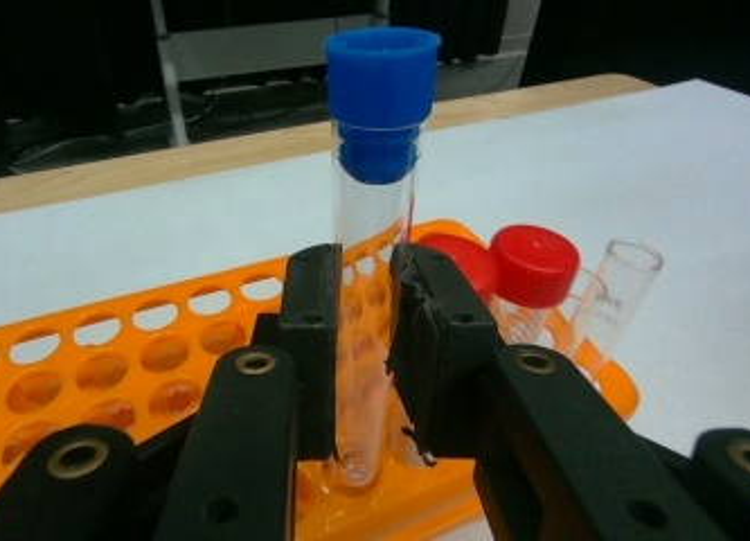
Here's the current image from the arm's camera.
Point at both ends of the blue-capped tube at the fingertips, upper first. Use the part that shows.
(386, 27) and (355, 488)

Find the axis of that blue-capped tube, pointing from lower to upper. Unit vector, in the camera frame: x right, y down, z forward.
[0.06, -0.83, -0.56]

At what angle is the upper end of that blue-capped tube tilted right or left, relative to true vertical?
left by 2°

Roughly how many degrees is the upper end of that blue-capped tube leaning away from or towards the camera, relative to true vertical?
away by 6°

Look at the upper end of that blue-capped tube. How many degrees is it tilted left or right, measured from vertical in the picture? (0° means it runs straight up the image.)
right by 4°

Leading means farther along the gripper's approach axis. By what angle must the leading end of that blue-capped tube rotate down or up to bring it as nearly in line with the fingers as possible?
turn it up by 73°

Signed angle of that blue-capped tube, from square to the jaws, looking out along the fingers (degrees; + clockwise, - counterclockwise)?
0

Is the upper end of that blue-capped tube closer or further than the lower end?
closer

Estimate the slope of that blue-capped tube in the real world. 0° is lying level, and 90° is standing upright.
84°

